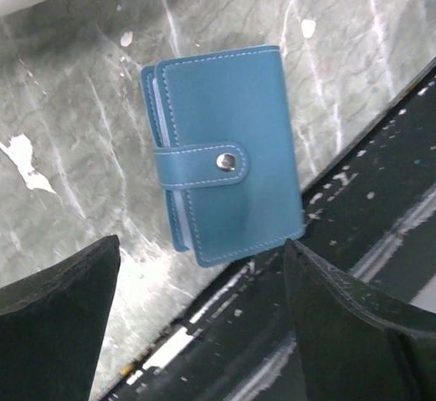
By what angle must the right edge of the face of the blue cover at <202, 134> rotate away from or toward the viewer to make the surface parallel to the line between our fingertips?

Turn it 21° toward the viewer

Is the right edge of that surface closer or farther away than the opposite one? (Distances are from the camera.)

Farther away

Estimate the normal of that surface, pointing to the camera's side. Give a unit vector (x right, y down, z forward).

(0.36, 0.12, -0.93)

